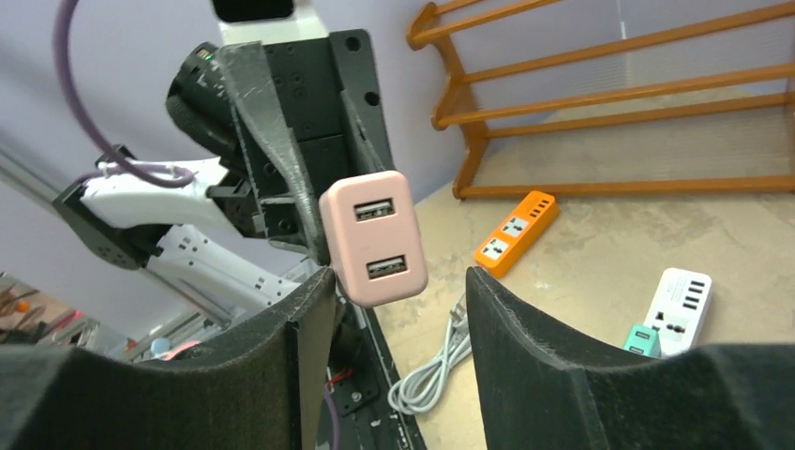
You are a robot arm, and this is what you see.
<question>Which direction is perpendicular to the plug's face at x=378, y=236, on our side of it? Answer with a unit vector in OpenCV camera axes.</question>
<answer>[0.19, 0.02, -0.98]</answer>
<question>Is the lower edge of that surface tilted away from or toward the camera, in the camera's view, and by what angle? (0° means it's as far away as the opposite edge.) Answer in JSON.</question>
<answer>{"direction": "away", "degrees": 3}</answer>
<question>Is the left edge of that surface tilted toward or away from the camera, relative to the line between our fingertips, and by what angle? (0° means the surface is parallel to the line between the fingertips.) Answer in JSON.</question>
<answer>{"direction": "toward", "degrees": 12}</answer>
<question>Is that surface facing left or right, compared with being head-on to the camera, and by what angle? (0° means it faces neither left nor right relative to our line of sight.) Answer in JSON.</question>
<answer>{"direction": "right", "degrees": 9}</answer>
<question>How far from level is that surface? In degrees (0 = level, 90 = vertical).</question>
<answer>60°</answer>
